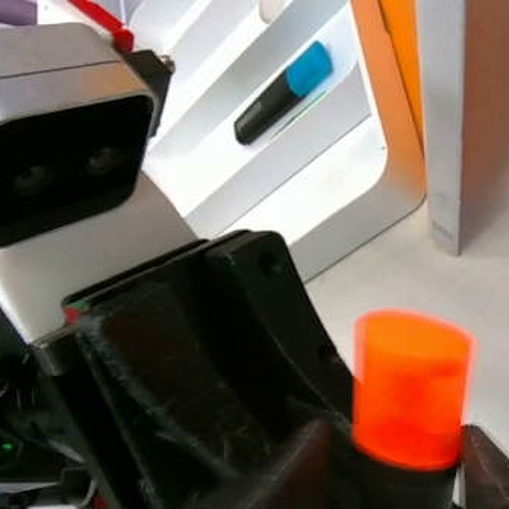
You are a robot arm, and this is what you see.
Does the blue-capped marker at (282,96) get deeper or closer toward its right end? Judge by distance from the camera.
Closer
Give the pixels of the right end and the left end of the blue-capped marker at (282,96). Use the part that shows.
(330,52) and (235,138)
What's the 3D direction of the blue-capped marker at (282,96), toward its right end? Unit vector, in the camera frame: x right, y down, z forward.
x=0.62, y=-0.46, z=-0.63
